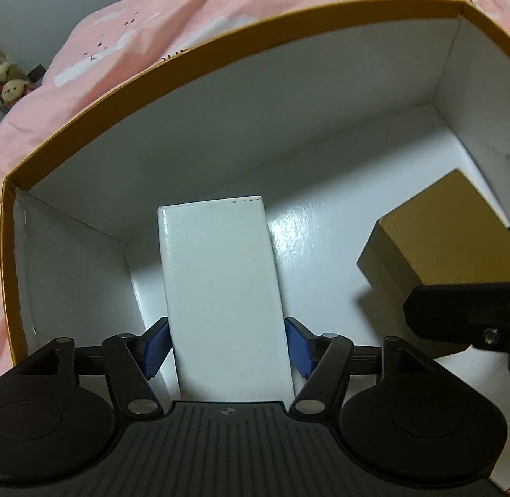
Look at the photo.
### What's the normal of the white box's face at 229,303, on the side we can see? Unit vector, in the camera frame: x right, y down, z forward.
x=0.10, y=-0.24, z=-0.97

